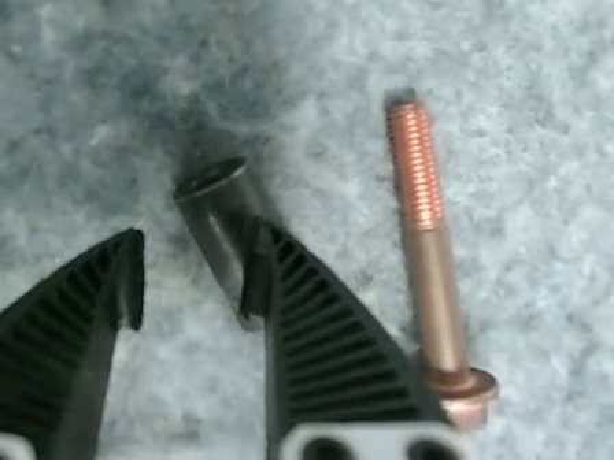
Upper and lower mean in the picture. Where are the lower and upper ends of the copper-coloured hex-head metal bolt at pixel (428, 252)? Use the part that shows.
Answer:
(457, 430) and (402, 93)
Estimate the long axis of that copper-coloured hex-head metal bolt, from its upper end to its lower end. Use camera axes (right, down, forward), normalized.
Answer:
x=0.15, y=0.97, z=0.21
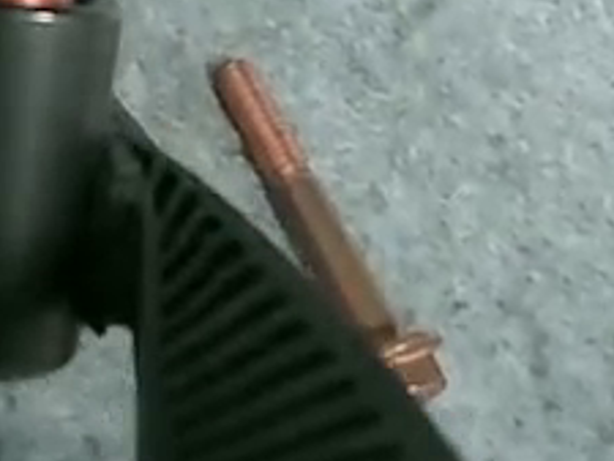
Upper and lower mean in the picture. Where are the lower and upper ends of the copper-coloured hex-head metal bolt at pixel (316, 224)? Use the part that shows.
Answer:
(425, 401) and (218, 62)
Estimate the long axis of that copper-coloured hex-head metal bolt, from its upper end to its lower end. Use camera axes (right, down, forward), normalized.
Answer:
x=0.48, y=0.82, z=-0.31
